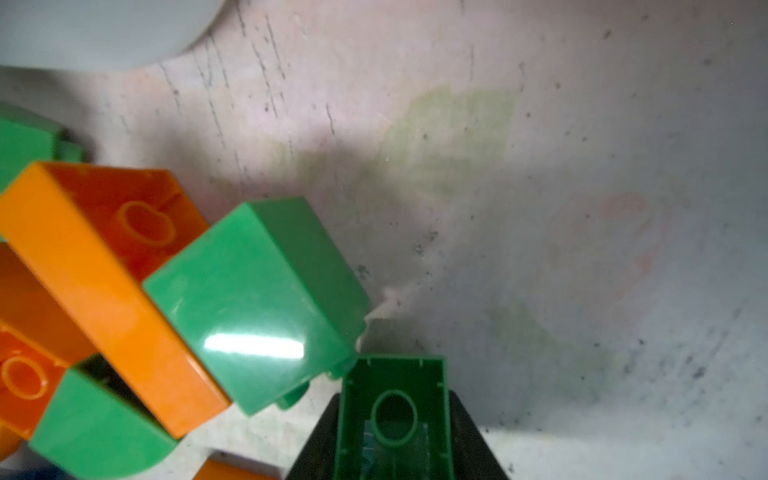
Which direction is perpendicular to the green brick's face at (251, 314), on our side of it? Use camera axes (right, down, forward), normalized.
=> [-0.07, 0.17, -0.98]
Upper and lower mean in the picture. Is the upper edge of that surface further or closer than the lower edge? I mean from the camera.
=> closer
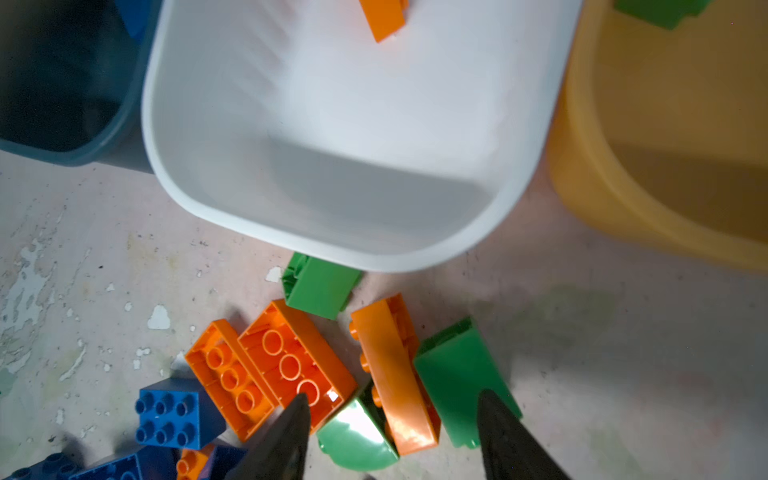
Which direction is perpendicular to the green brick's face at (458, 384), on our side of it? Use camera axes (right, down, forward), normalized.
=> [-0.24, -0.09, -0.97]
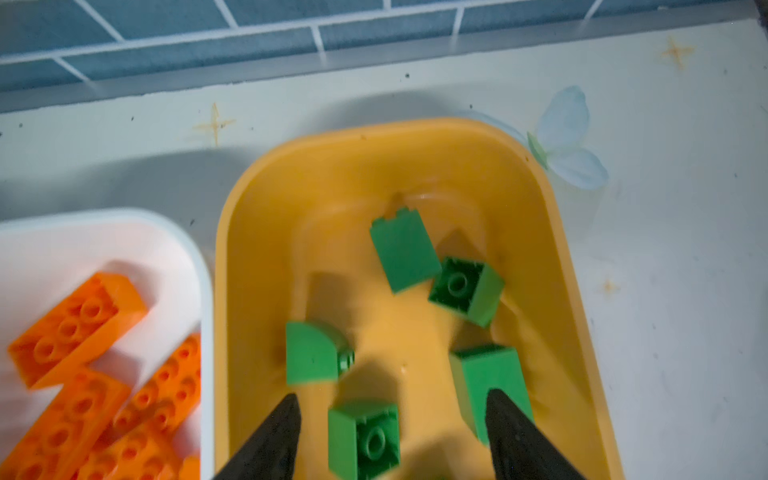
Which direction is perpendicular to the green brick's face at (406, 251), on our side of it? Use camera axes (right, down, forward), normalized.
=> [-0.05, -0.20, -0.98]
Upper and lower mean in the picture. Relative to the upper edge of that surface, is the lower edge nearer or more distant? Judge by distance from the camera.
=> nearer
